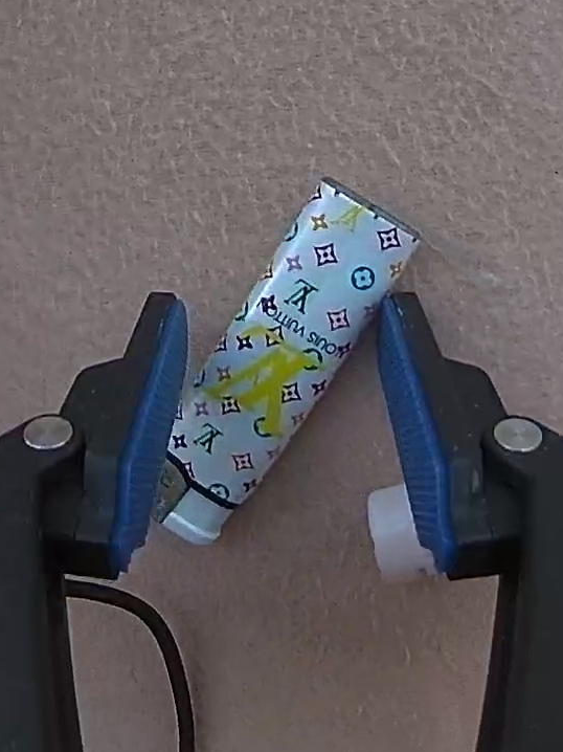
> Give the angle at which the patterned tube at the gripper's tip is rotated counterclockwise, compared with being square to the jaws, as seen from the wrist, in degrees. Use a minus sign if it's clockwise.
-31
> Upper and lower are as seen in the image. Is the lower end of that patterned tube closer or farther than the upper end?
Farther.
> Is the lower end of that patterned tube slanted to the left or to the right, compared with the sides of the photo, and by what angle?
Left by 31°.
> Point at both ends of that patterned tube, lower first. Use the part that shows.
(172, 531) and (370, 202)
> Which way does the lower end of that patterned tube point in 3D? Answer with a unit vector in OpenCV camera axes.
[-0.49, 0.84, 0.24]
